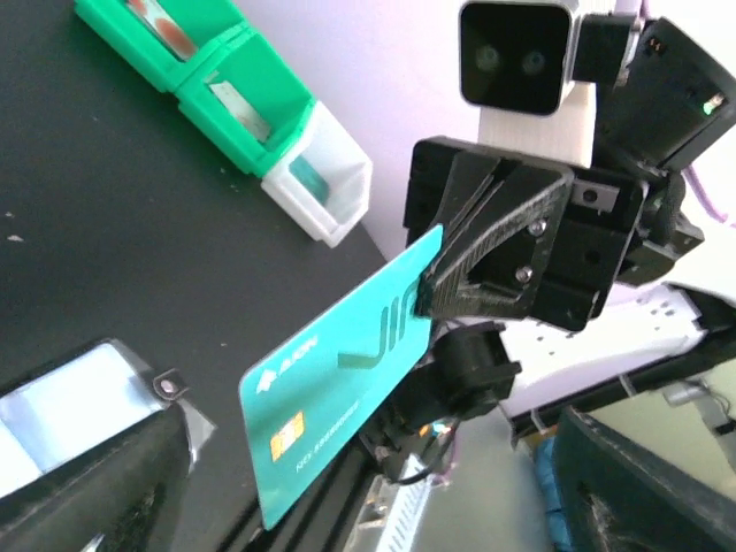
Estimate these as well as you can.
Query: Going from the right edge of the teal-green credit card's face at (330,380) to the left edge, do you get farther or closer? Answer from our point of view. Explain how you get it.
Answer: Normal (right, down, forward): (0.82, 0.33, -0.48)
Result: closer
